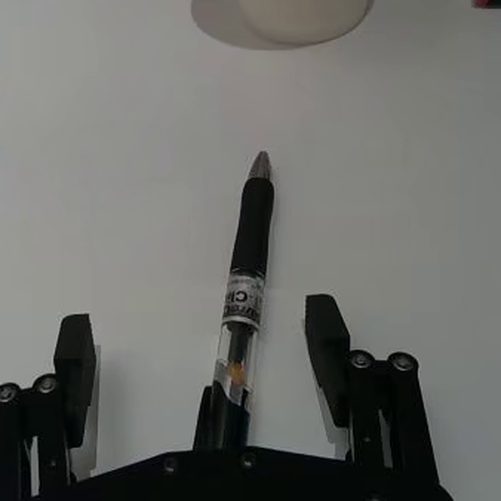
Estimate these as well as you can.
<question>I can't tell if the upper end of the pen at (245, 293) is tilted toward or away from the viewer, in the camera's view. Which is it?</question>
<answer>Away.</answer>
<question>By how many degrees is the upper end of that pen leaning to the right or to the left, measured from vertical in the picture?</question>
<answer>8 degrees right.</answer>
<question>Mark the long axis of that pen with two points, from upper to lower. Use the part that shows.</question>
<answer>(264, 151) and (223, 450)</answer>
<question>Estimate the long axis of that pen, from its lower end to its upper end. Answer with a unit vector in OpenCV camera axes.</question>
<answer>x=0.13, y=-0.87, z=0.48</answer>
